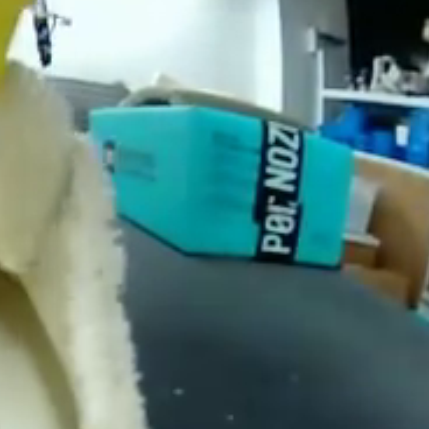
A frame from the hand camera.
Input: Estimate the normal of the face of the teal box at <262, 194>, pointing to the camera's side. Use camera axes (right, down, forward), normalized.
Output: x=0.49, y=0.20, z=-0.85
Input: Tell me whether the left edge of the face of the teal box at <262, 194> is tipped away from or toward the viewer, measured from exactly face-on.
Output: Toward.
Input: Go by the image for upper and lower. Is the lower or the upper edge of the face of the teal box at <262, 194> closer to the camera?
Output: The upper edge.
